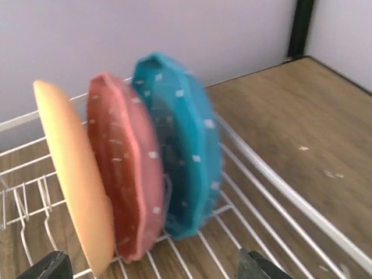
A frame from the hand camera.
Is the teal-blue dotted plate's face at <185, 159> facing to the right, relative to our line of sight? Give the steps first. Normal (right, down, forward): [-0.91, 0.02, -0.42]
Result: no
